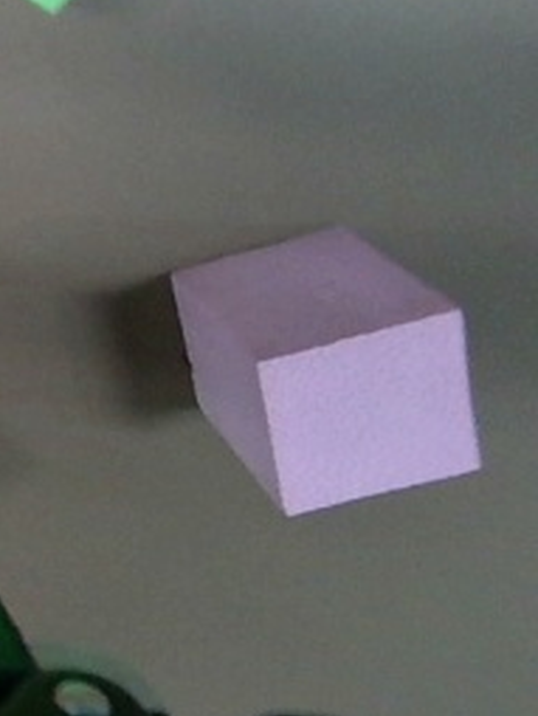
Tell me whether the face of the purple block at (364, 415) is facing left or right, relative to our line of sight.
Right.

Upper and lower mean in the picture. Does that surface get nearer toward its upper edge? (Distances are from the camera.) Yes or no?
Yes.

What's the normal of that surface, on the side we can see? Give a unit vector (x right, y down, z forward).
[0.41, 0.48, -0.78]

